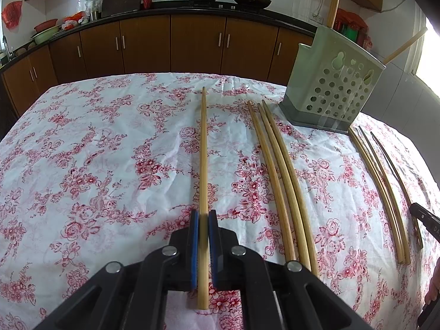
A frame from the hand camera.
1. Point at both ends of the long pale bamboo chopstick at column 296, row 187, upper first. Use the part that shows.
column 262, row 100 and column 315, row 277
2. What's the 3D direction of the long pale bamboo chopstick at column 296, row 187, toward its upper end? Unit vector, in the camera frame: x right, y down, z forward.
[-0.05, -0.77, 0.64]
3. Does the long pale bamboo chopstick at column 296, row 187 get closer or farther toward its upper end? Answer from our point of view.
farther
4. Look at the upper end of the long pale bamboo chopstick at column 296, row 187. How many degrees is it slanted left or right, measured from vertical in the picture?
left by 17°
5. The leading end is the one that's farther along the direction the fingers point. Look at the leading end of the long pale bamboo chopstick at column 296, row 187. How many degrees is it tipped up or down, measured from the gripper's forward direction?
up by 37°
